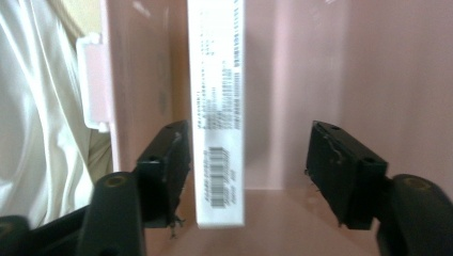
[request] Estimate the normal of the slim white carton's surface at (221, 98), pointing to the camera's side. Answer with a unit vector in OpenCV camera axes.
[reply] [-0.04, 0.22, -0.97]
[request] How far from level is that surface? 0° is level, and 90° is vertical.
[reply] 2 degrees
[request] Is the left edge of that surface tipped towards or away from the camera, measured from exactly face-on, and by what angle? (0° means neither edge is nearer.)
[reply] 3 degrees away from the camera
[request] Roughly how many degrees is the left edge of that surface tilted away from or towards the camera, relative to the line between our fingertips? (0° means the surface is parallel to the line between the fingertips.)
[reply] 3 degrees away from the camera
